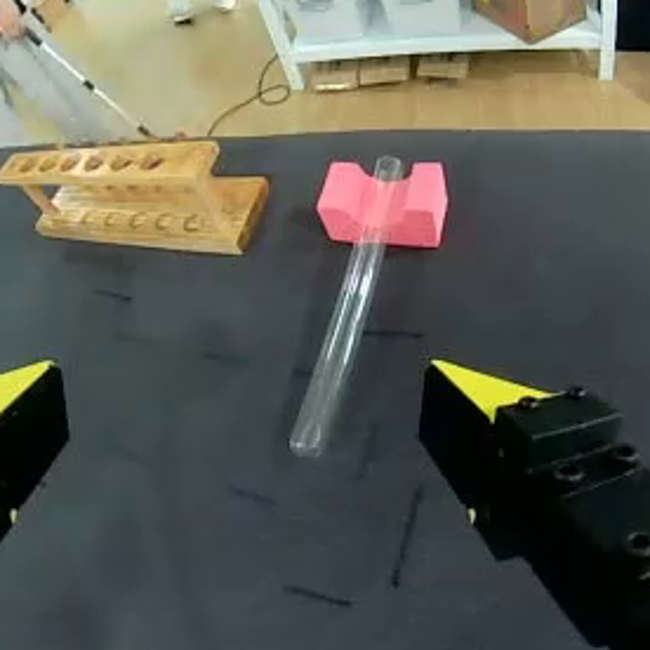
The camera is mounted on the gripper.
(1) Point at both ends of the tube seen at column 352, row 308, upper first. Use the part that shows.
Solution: column 393, row 157 and column 303, row 456
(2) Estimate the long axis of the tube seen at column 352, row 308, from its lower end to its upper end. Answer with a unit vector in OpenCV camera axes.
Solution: x=0.29, y=-0.91, z=0.29
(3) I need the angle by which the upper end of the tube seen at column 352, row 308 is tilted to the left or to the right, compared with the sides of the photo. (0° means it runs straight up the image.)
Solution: to the right by 17 degrees
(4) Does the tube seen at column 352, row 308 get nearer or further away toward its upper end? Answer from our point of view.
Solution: further away
